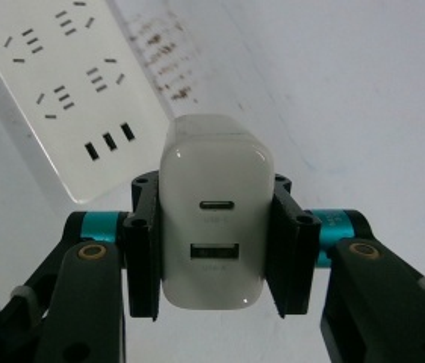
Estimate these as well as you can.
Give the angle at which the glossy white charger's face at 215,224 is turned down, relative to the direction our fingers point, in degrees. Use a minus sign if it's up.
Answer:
-1
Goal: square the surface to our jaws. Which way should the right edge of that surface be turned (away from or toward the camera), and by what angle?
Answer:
turn it away from the camera by 1 degree
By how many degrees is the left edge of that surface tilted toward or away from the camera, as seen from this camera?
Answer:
toward the camera by 7 degrees
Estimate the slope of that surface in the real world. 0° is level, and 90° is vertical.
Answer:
12 degrees
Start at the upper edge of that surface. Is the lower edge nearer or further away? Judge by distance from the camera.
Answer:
further away
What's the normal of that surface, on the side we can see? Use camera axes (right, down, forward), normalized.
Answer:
[0.11, 0.29, -0.95]
